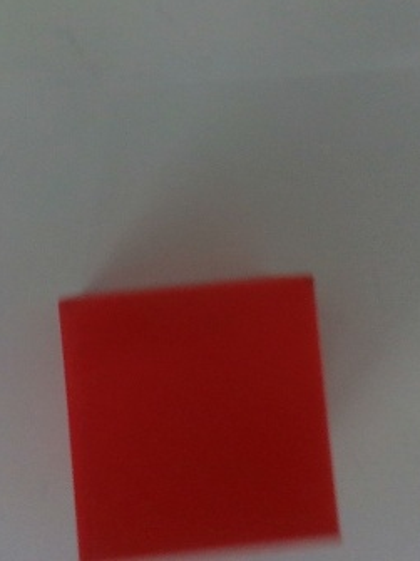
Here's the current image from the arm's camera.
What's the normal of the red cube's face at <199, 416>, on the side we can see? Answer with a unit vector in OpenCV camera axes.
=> (0.07, -0.06, -1.00)
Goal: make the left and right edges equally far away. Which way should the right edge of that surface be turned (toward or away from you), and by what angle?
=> turn it toward me by 3°
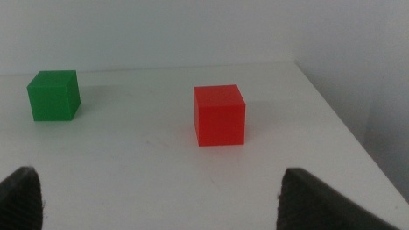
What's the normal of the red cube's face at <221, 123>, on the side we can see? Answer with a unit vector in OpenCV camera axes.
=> (0.12, 0.60, -0.79)
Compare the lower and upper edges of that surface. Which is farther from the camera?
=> lower
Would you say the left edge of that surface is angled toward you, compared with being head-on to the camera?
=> yes
